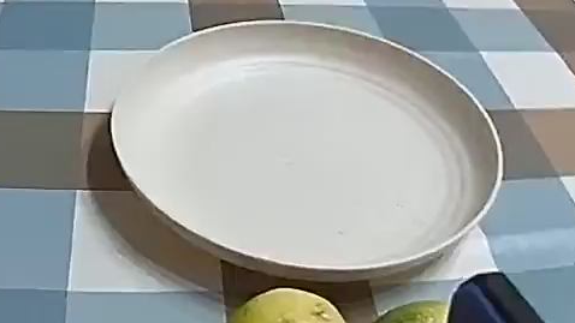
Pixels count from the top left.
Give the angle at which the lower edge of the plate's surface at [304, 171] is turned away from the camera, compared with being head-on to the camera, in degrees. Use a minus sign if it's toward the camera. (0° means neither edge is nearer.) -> -48
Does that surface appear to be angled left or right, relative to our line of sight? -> right
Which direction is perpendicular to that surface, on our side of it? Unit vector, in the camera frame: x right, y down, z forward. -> [0.11, -0.75, -0.65]
